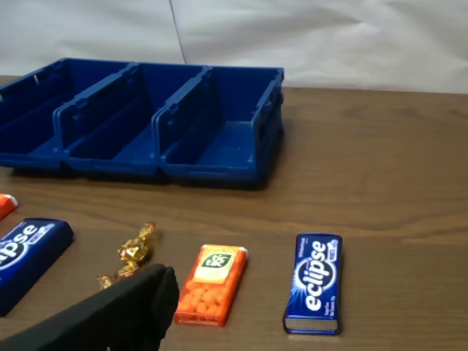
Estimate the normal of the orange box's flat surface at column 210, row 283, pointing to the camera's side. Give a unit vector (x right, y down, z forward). (-0.17, -0.75, -0.64)
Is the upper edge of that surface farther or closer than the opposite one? Farther.
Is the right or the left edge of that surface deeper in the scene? Left.
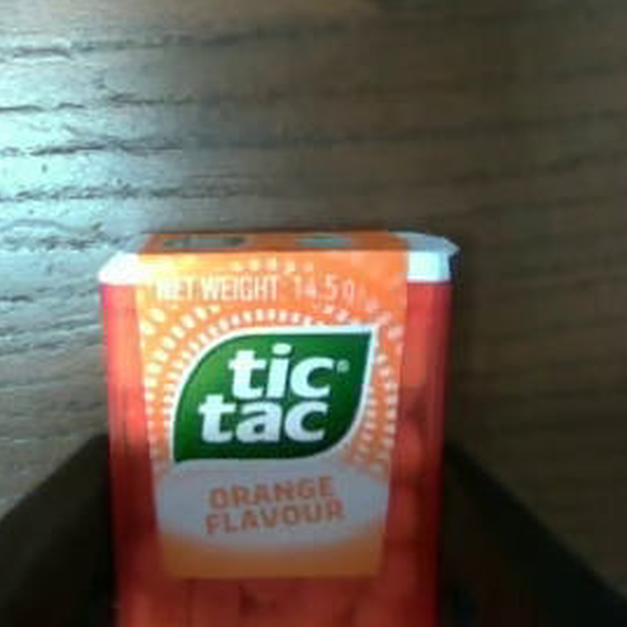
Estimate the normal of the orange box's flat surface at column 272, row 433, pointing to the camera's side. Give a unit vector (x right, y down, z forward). (0.09, 0.22, -0.97)
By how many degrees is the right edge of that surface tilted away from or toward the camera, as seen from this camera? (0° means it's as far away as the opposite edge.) 2 deg away.
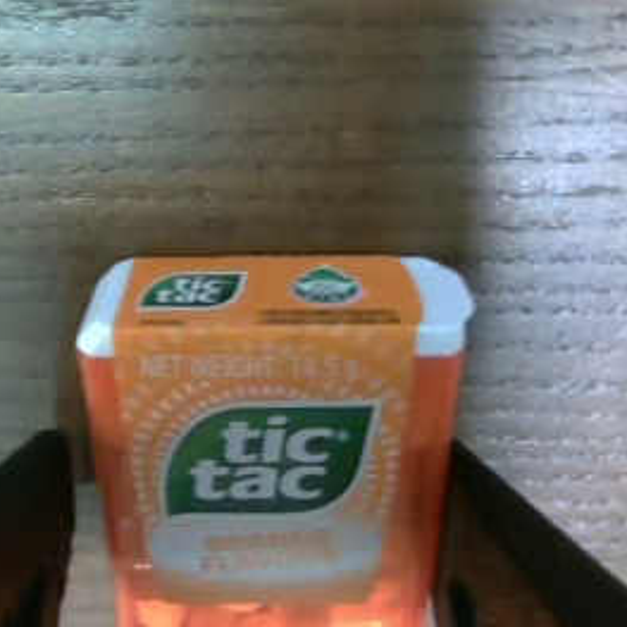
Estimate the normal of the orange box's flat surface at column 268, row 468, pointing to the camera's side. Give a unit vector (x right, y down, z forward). (0.08, 0.48, -0.87)
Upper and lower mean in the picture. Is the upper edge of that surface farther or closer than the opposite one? Closer.
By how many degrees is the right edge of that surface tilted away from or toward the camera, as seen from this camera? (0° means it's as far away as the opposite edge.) 2 deg away.
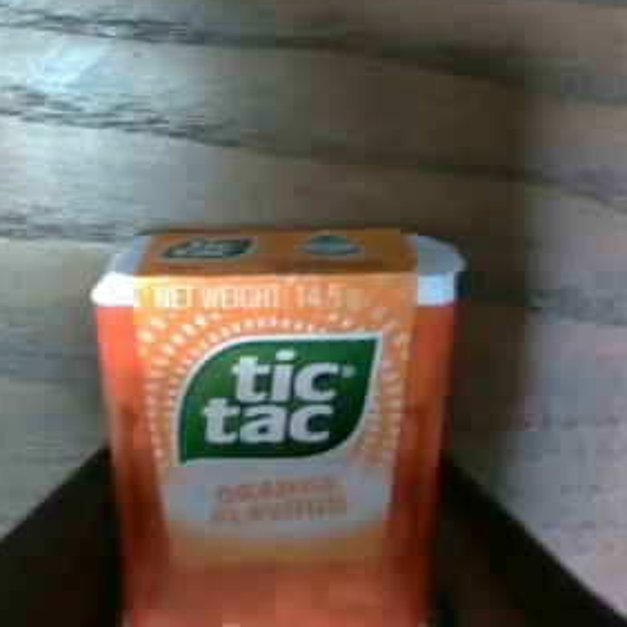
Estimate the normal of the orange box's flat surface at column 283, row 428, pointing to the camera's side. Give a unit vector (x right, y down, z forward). (0.06, 0.33, -0.94)
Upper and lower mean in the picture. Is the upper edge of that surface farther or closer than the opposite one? Closer.
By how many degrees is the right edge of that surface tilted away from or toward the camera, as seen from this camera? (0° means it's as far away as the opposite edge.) 1 deg away.
